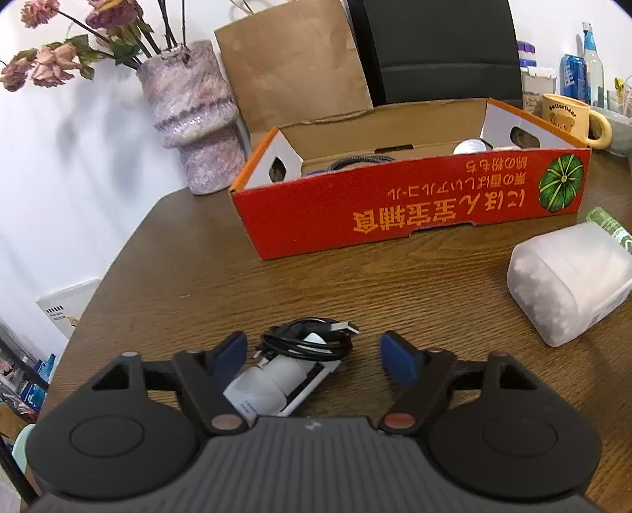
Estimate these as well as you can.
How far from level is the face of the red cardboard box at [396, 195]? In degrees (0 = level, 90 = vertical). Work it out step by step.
Normal (right, down, forward): x=-0.02, y=0.66, z=-0.75
Up: x=-0.23, y=-0.77, z=-0.60
Result: 87°
